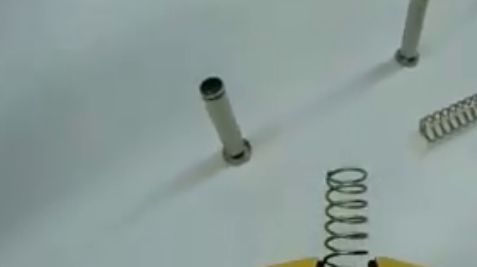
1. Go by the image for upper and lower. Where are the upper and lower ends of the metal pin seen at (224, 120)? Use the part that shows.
(207, 78) and (242, 162)
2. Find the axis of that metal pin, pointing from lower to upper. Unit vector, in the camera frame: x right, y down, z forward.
x=-0.22, y=-0.55, z=-0.80
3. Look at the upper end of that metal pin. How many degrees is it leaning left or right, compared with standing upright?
0 deg
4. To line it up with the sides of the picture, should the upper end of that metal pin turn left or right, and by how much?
turn it right by 23 deg
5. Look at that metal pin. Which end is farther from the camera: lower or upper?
lower
